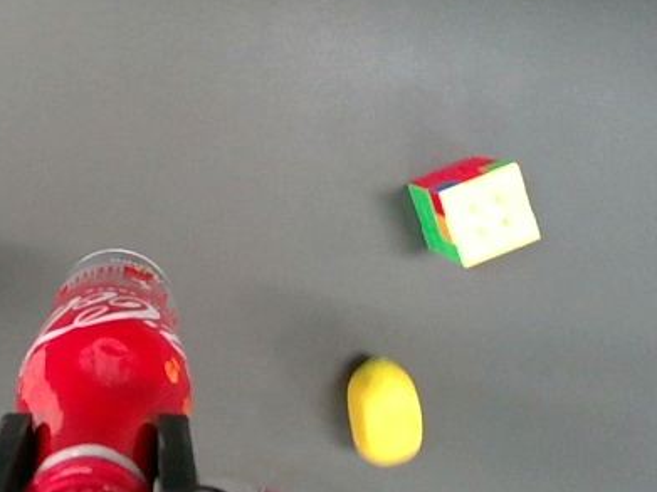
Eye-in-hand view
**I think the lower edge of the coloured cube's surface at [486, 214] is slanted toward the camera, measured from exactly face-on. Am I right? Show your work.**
Normal (right, down, forward): (0.31, 0.21, -0.93)
Result: no

